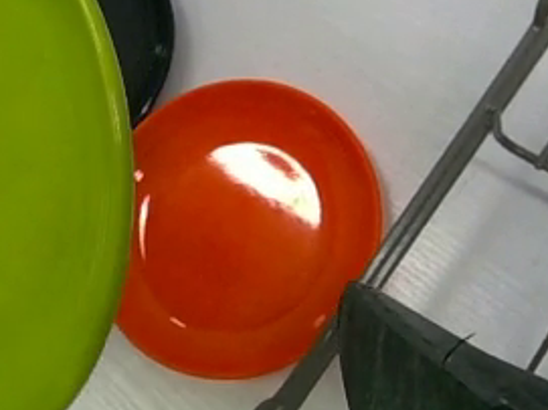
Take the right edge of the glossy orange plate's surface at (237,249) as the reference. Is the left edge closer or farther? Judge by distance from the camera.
Farther
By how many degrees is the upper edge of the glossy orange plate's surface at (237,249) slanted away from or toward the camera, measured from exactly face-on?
Away by 13°
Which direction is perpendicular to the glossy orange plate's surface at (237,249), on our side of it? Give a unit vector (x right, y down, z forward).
[-0.29, -0.26, -0.92]
